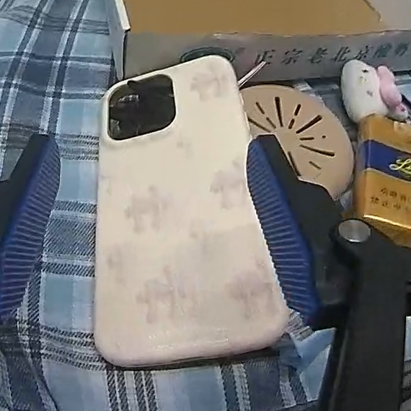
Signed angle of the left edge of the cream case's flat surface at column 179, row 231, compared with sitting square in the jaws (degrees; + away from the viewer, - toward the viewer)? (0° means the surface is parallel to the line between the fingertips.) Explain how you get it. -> Normal (right, down, forward): [-0.22, -0.44, -0.87]
Line between the fingertips: [0.99, -0.02, 0.13]
Result: 18
